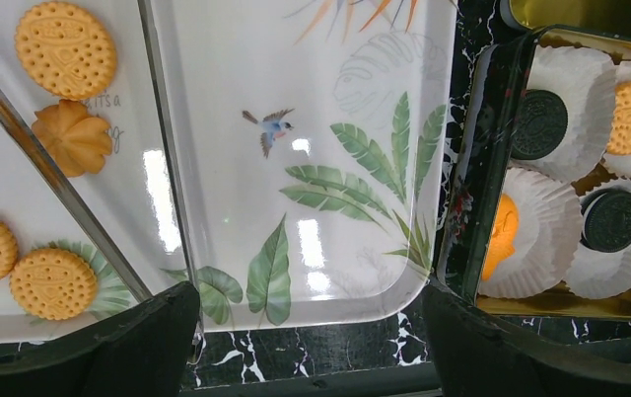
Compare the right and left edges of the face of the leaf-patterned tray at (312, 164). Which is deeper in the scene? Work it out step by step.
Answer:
Normal (right, down, forward): (0.16, 0.17, -0.97)
Result: Right.
